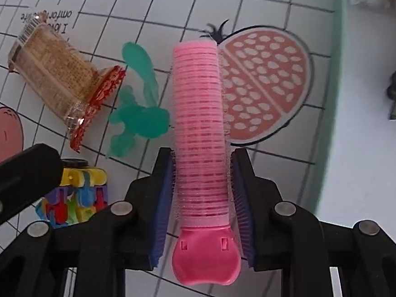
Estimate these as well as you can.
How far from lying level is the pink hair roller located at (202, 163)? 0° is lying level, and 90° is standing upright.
1°
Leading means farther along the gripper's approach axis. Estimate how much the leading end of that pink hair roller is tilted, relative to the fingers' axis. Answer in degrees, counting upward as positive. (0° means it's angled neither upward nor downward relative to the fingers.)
58
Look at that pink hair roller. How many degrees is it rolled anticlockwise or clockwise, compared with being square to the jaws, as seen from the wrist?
anticlockwise by 5°
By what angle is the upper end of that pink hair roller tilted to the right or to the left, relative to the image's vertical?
left by 4°
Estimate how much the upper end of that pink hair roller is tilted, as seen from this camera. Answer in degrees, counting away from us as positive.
1
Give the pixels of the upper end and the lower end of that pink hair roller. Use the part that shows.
(193, 39) and (211, 286)
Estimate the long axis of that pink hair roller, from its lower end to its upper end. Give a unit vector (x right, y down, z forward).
x=-0.07, y=-0.99, z=0.08
